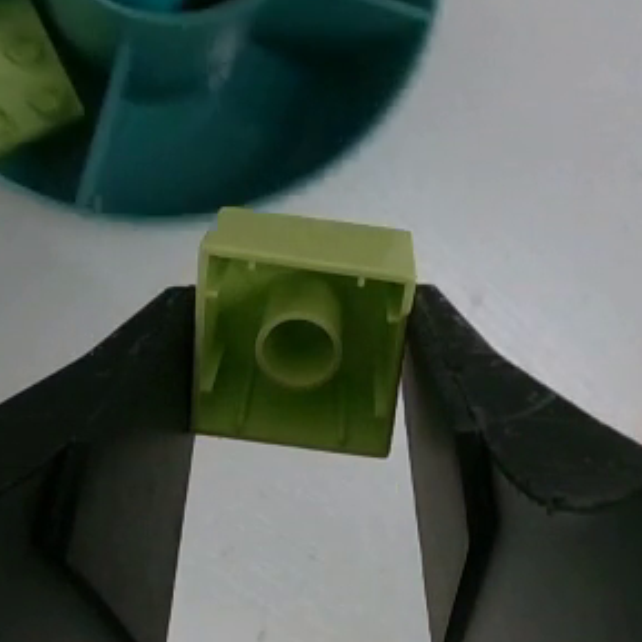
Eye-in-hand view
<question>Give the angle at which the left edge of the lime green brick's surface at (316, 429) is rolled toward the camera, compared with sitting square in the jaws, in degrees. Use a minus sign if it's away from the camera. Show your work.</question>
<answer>Normal (right, down, forward): x=0.02, y=0.34, z=-0.94
Line between the fingertips: x=1.00, y=-0.01, z=-0.02
Result: 2</answer>
